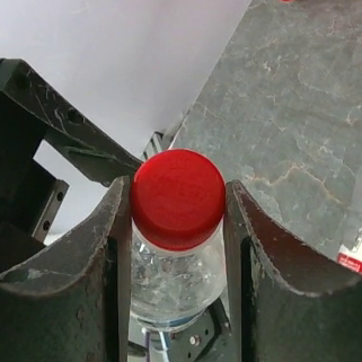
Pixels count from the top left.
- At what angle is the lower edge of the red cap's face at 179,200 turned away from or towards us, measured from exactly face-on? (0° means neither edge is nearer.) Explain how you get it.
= Normal (right, down, forward): x=0.01, y=-0.28, z=-0.96
Result: Towards by 14°
